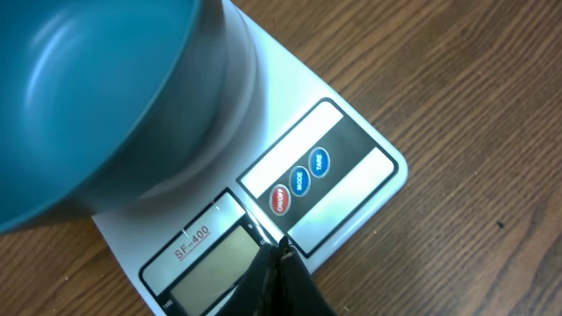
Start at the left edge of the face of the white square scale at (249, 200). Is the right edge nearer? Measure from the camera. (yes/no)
yes
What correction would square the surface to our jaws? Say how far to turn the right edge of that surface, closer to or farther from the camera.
turn it 7 deg farther from the camera
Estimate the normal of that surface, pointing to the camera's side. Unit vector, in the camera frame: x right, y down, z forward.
[-0.12, -0.18, -0.98]
